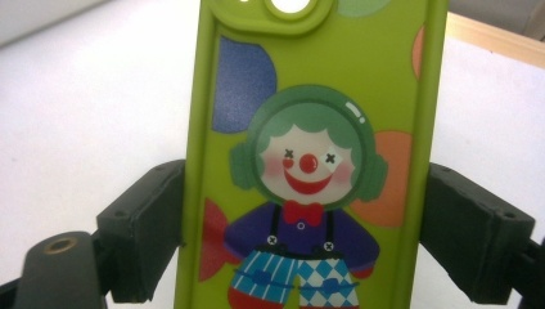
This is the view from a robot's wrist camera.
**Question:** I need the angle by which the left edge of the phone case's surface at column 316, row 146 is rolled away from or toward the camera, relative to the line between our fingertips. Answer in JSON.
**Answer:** {"direction": "away", "degrees": 3}

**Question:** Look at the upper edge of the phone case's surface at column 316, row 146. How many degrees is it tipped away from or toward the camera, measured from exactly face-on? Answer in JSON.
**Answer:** {"direction": "none", "degrees": 0}

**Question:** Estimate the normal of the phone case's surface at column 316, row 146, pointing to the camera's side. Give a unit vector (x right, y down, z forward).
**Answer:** [-0.05, 0.03, -1.00]

